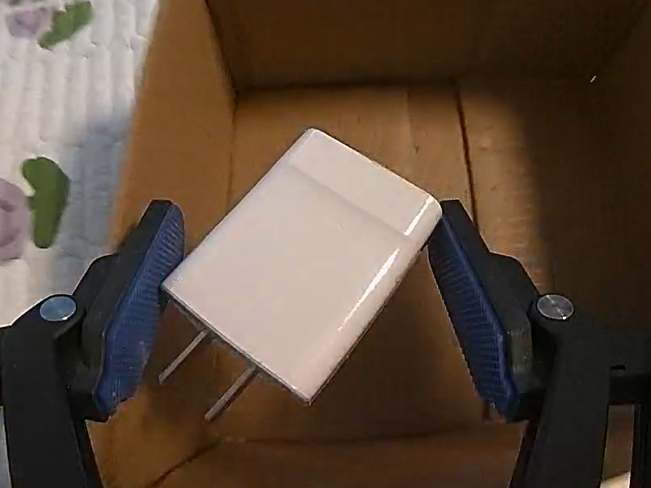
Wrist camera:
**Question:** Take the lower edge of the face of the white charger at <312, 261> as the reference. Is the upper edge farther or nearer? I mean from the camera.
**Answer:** farther

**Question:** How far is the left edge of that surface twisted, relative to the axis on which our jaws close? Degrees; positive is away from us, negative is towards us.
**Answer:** -1

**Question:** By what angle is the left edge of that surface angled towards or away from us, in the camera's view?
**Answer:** towards us by 3°

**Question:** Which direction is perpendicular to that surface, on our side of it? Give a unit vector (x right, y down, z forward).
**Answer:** (0.07, -0.33, -0.94)

